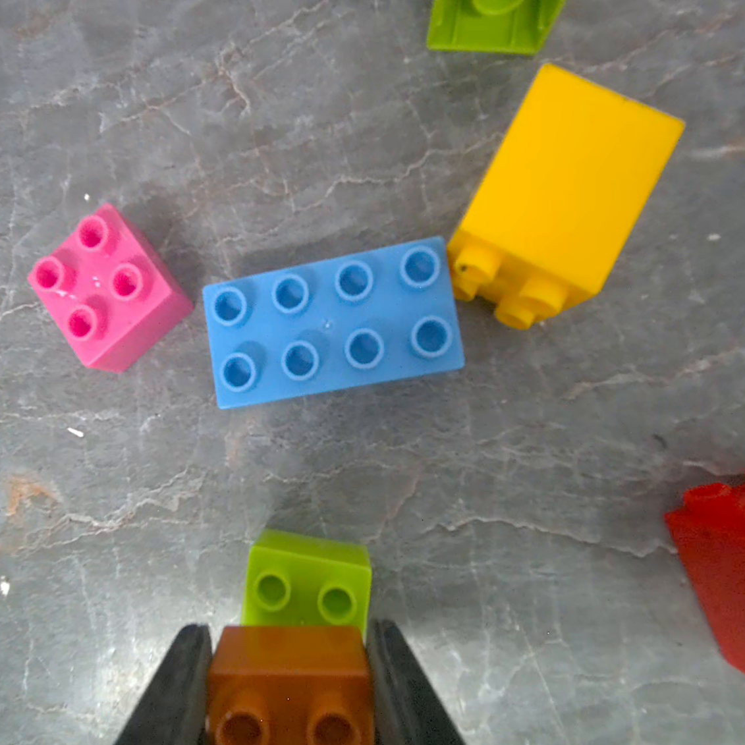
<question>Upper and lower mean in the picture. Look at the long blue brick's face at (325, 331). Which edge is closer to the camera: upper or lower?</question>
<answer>lower</answer>
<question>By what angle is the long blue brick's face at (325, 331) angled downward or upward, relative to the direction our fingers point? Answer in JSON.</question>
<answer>{"direction": "up", "degrees": 29}</answer>
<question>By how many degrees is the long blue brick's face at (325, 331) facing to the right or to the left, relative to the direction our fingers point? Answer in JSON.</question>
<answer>{"direction": "left", "degrees": 9}</answer>
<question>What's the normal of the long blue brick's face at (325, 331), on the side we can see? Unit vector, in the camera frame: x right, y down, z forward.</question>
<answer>[0.04, -0.09, -1.00]</answer>
